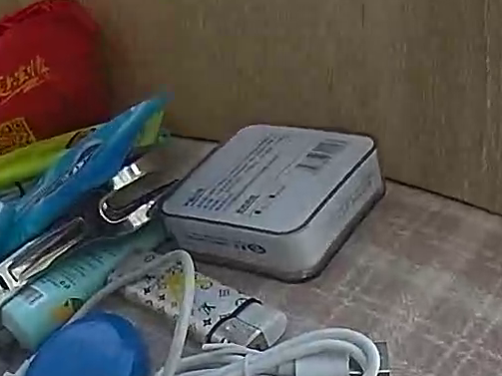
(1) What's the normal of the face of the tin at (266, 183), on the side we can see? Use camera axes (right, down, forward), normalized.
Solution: (-0.27, -0.78, -0.56)
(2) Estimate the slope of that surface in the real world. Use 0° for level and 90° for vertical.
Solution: 1°.
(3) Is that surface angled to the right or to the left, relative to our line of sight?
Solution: Left.
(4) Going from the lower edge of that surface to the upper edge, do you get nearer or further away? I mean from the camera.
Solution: Further away.
